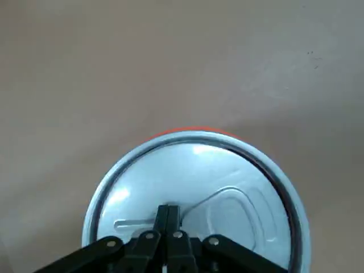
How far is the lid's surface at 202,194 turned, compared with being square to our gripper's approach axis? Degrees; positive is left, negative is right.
2

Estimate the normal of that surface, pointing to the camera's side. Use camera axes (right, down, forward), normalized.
(-0.04, -0.05, -1.00)

